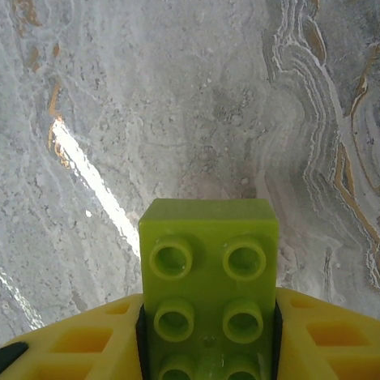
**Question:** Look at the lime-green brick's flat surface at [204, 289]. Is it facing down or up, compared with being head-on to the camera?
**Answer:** Down

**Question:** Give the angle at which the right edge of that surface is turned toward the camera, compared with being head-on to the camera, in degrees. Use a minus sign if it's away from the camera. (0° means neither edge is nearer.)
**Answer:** 2

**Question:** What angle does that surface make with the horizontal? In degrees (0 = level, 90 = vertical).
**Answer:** 4 degrees

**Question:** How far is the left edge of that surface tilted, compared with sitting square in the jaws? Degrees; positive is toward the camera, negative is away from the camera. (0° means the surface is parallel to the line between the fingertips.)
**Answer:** -1

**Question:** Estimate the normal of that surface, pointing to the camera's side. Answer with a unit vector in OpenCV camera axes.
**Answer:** x=-0.07, y=0.19, z=-0.98

